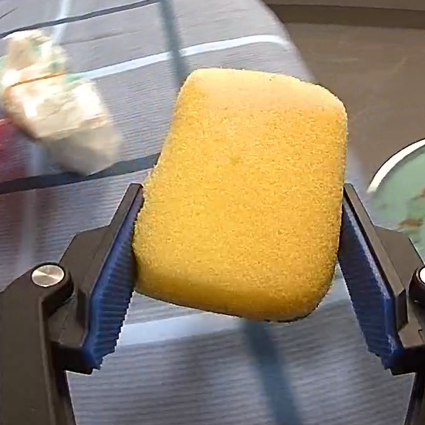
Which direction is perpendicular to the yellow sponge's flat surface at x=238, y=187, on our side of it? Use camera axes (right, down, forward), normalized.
x=-0.09, y=-0.39, z=-0.92
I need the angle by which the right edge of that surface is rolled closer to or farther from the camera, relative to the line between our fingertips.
3 deg closer.
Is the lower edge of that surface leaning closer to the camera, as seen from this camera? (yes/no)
Yes.
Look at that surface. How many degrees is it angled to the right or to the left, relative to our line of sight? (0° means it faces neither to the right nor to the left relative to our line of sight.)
2 deg left.
